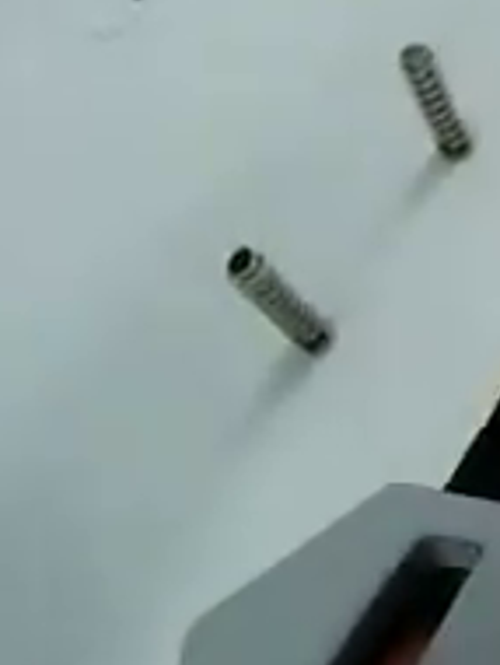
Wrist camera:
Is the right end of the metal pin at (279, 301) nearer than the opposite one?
no

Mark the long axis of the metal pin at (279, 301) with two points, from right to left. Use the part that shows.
(329, 345) and (231, 254)

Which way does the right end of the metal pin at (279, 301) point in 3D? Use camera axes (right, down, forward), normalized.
x=0.53, y=0.40, z=0.74

